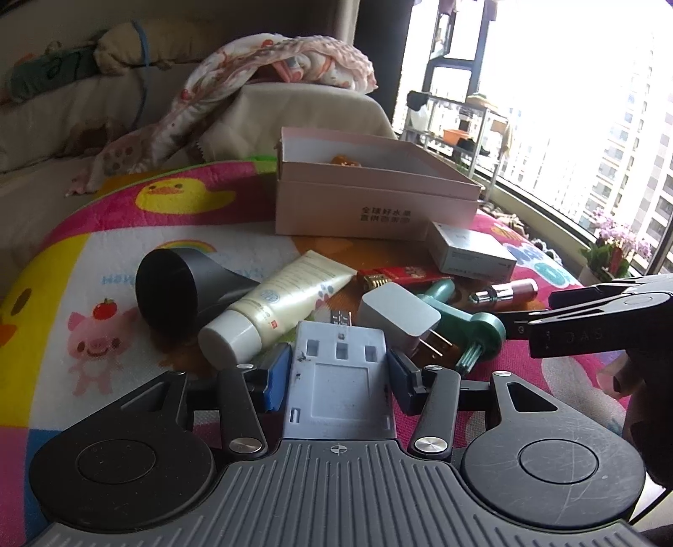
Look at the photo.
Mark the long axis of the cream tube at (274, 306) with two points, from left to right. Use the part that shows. (207, 359) and (342, 253)
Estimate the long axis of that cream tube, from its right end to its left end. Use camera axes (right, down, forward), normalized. x=-0.39, y=0.34, z=-0.86
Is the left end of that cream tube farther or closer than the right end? Closer.
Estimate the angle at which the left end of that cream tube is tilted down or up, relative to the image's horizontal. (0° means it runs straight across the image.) Down by 38°.
